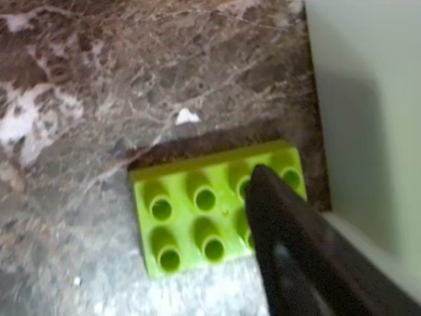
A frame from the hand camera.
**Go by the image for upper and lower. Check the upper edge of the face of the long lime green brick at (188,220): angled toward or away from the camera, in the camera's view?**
Toward the camera

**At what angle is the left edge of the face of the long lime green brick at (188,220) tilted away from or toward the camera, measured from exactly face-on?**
19° toward the camera

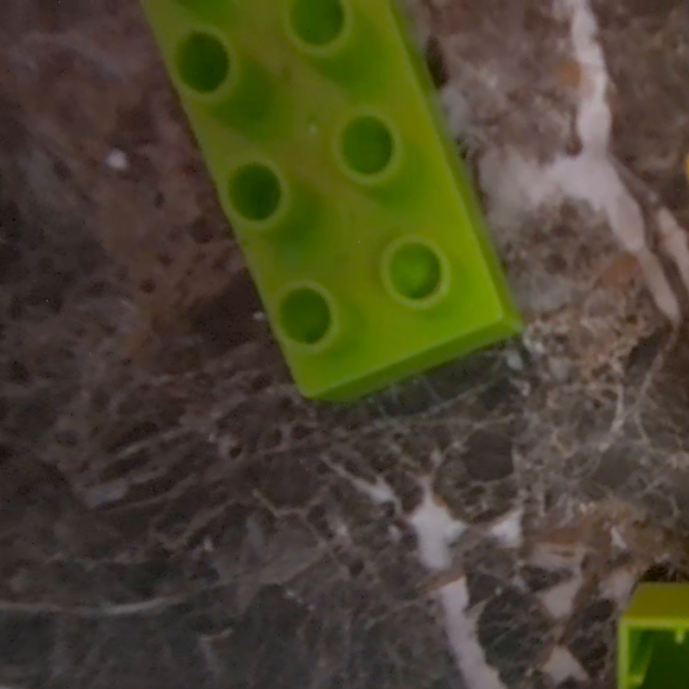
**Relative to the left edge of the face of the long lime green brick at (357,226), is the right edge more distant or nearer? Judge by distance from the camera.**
Nearer

